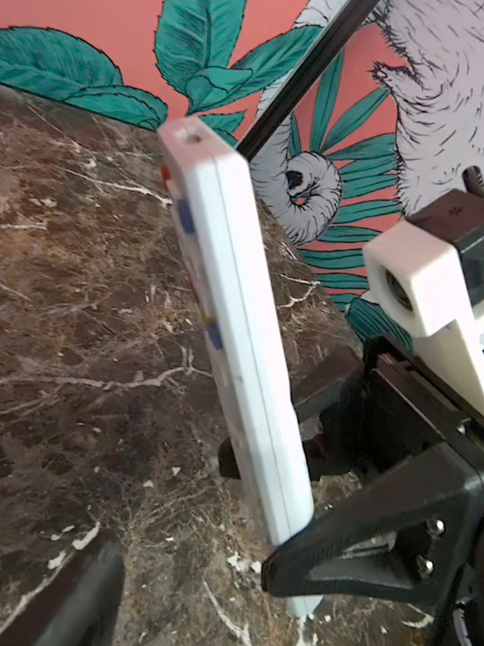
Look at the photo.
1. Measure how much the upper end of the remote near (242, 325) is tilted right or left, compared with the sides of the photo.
12 degrees left
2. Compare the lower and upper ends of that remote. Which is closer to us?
the upper end
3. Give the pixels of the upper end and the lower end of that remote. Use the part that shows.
(197, 115) and (287, 543)
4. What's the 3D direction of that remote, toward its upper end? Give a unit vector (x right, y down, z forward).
x=-0.18, y=-0.81, z=-0.55
